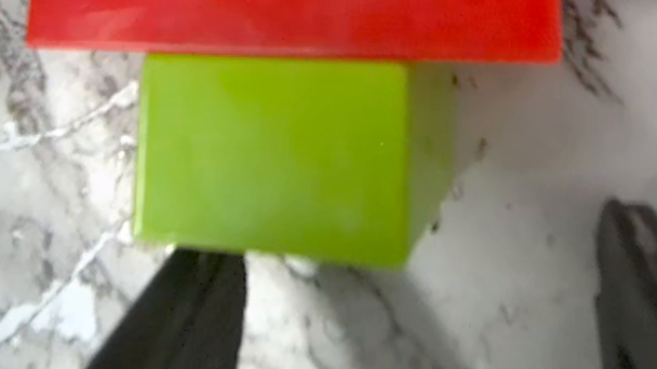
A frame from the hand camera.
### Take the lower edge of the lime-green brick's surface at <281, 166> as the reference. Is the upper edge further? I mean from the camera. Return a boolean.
False

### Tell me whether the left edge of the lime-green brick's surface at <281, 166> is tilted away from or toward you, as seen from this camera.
Away

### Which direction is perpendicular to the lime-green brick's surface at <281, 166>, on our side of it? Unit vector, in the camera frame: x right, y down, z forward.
x=-0.28, y=0.29, z=-0.92

